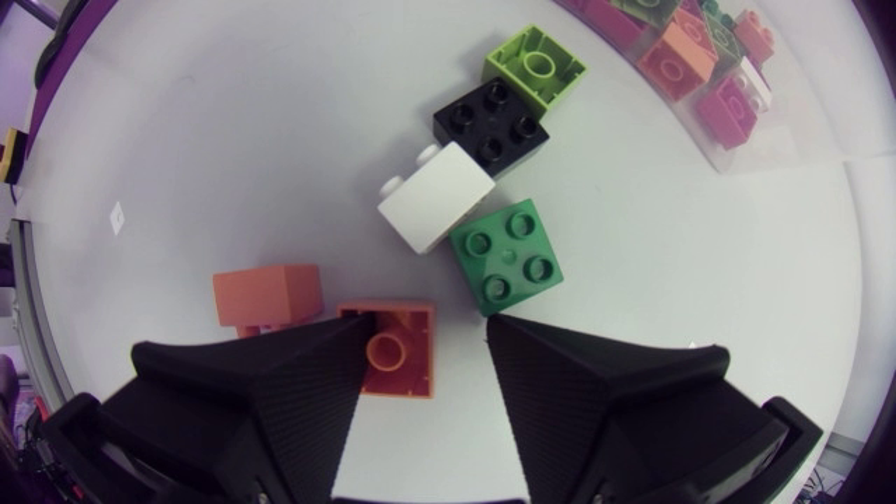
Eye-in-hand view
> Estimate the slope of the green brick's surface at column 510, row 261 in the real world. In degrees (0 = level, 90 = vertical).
1°.
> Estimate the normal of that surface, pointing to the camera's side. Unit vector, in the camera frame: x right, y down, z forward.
x=0.02, y=-0.03, z=-1.00
